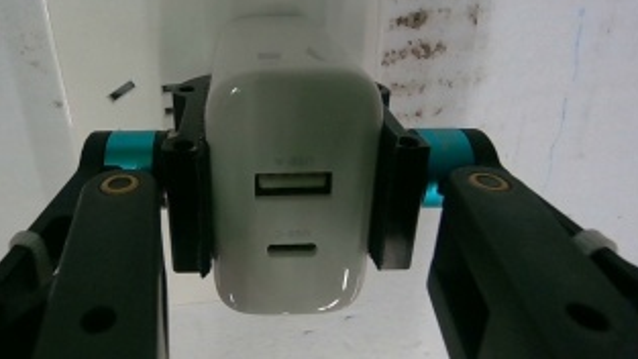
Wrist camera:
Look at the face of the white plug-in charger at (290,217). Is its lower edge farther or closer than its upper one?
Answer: Farther.
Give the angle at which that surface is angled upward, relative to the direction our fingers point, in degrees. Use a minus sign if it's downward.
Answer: -1
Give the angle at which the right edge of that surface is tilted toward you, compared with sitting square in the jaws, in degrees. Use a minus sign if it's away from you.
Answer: -2
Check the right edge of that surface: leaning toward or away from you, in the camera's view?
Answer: Away.
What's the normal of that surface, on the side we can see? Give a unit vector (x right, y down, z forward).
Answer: x=0.21, y=0.46, z=-0.86
